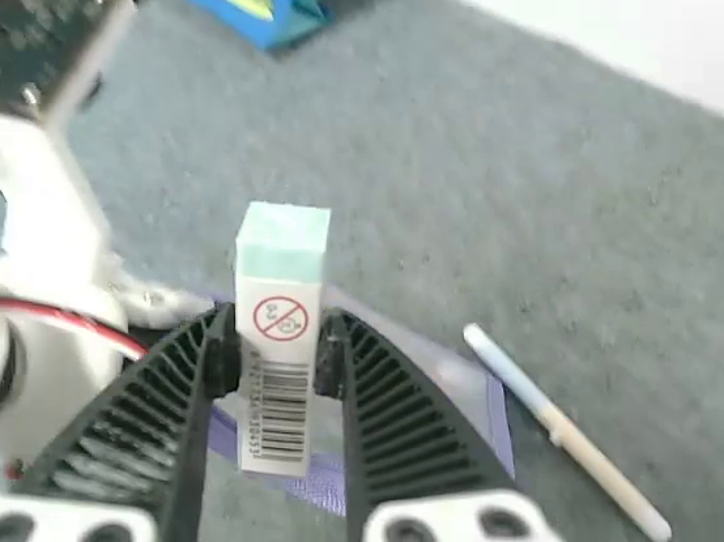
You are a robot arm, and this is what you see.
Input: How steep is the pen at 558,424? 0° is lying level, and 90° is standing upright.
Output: 2 degrees
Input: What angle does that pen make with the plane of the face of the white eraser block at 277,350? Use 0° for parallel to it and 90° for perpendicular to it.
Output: 50 degrees
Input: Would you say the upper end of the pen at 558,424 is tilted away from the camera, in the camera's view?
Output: Yes
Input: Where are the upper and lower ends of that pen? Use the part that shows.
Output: 465,326 and 668,541
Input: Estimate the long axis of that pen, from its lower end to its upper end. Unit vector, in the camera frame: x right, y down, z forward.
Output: x=-0.56, y=-0.65, z=0.51
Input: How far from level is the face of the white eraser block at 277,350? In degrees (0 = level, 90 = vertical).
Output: 65 degrees
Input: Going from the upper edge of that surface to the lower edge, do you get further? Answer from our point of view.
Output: Yes
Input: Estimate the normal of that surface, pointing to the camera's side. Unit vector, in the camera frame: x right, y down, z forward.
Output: x=-0.04, y=0.56, z=-0.83
